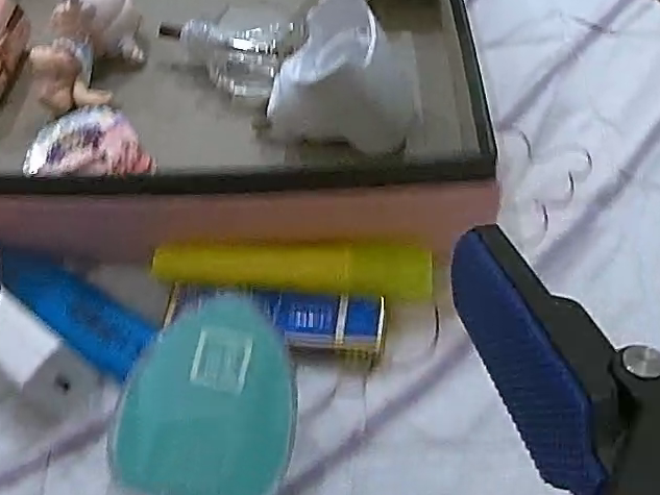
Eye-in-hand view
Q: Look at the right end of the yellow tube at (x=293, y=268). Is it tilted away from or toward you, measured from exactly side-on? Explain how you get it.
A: Ends: right (x=434, y=271); left (x=152, y=258)
Axis, left to right (right, down, forward): (0.99, 0.04, -0.13)
Result: toward me
